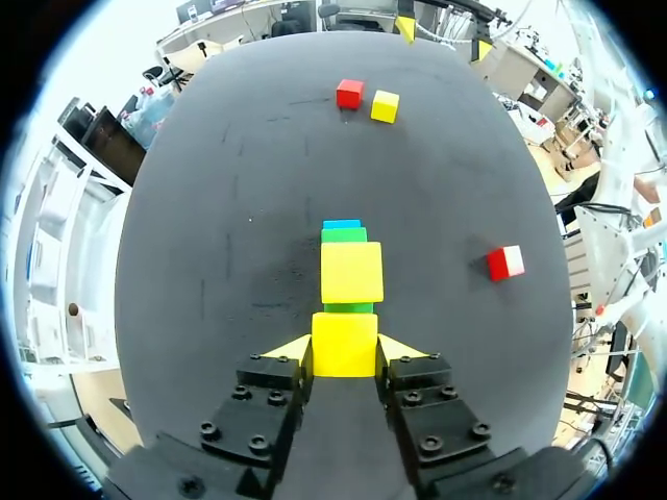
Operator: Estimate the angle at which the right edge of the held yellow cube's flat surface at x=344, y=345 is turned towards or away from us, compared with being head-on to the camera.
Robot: Towards us by 3°
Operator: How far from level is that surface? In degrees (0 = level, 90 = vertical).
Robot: 5°
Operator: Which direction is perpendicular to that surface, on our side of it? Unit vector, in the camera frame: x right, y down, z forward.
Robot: x=-0.10, y=-0.22, z=-0.97
